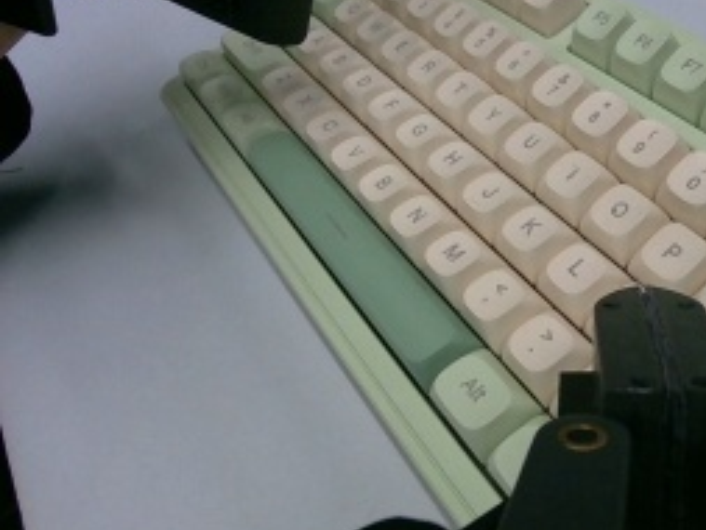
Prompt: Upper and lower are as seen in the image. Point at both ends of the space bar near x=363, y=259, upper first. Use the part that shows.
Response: x=262, y=138 and x=454, y=367

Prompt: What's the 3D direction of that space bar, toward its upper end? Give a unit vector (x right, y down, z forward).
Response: x=-0.42, y=-0.55, z=0.72

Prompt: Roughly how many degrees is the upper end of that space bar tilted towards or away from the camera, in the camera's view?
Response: Away from the camera by 49°.

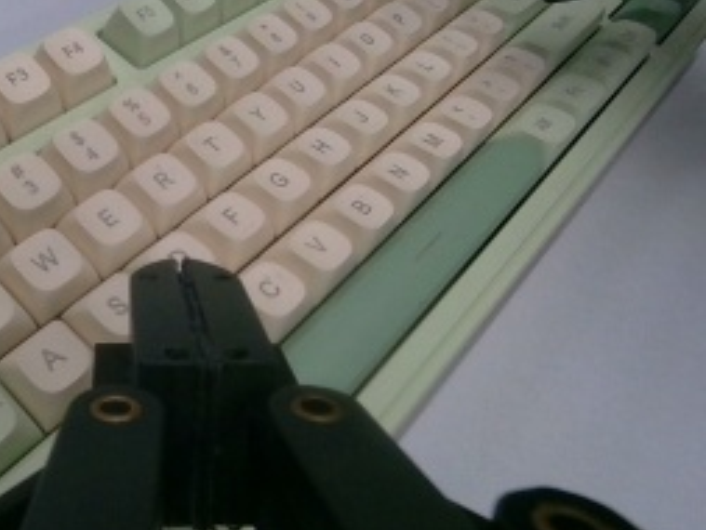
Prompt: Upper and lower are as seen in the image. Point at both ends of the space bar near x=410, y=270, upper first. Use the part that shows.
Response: x=531, y=139 and x=305, y=383

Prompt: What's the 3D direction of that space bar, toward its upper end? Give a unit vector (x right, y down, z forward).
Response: x=0.51, y=-0.54, z=0.67

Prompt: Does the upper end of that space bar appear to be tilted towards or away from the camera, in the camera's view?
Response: Away from the camera.

